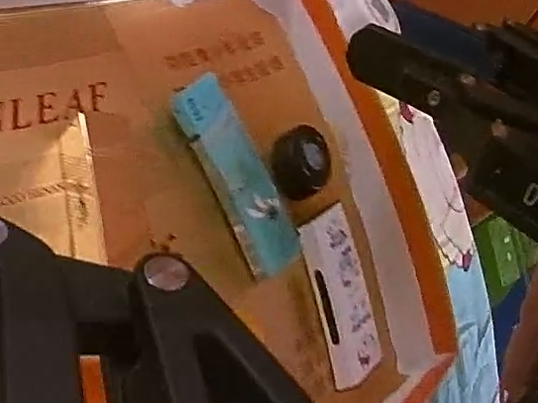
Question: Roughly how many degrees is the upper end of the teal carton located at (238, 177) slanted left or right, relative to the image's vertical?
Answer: 25 deg left.

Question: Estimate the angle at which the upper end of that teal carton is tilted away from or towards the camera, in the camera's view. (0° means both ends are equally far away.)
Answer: 1 deg towards the camera.

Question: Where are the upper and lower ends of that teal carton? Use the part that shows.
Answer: (190, 82) and (279, 274)

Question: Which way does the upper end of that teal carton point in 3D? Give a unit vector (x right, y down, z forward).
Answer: (-0.48, -0.87, -0.08)

